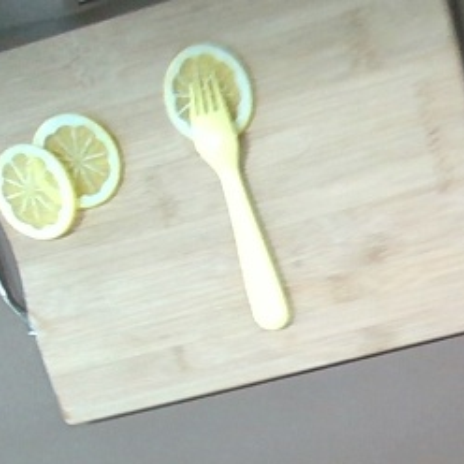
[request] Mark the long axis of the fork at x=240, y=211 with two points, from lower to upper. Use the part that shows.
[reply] x=276, y=329 and x=199, y=79
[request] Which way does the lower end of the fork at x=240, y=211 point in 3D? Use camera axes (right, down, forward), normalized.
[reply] [0.24, 0.95, -0.19]
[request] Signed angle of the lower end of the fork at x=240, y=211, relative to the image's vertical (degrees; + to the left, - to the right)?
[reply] -17
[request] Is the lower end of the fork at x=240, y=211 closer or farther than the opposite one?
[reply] closer
